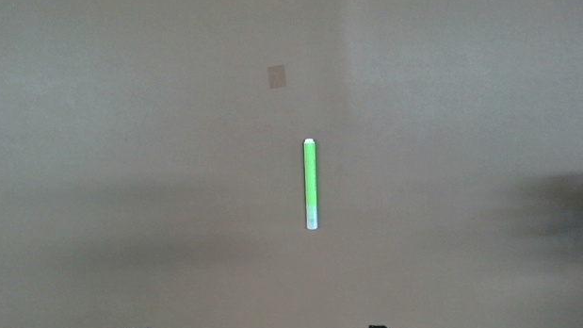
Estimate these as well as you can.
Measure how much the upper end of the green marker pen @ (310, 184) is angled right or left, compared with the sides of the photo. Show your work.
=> Ends: upper (309, 138); lower (312, 229)
Result: 2 degrees left
